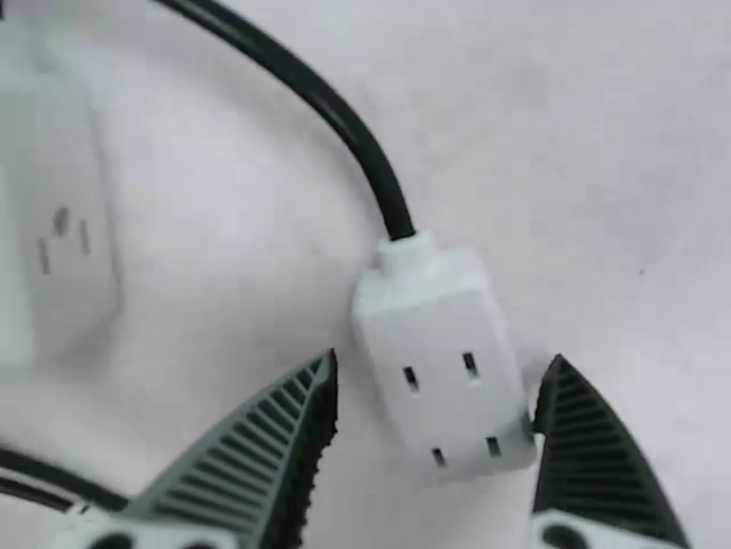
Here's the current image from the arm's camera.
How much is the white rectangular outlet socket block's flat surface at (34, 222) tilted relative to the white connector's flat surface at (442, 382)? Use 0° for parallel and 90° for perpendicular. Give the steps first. Normal (right, down, forward): x=1.00, y=0.04, z=-0.05
Other normal: x=-0.07, y=0.35, z=-0.93
Result: 89°.
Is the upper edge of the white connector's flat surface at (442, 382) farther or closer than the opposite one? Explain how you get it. Normal (right, down, forward): x=-0.07, y=0.35, z=-0.93
Result: Closer.
